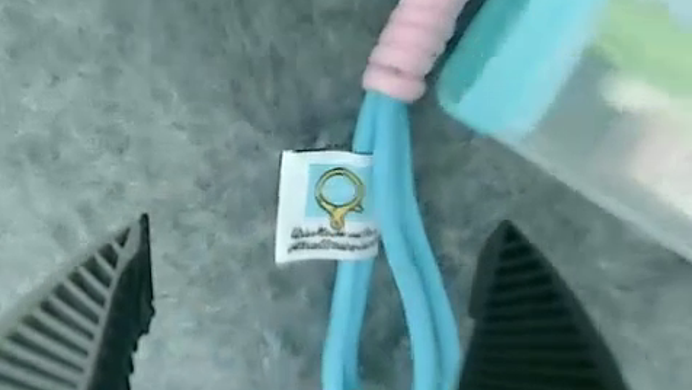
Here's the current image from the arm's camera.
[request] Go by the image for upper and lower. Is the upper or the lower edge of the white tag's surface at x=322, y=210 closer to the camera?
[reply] Upper
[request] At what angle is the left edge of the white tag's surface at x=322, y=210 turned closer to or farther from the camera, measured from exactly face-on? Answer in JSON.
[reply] {"direction": "closer", "degrees": 5}
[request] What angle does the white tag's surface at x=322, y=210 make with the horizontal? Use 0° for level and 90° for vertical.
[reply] 6 degrees
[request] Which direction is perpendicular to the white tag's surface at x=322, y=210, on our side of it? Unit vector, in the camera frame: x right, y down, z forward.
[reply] [0.11, 0.36, -0.93]
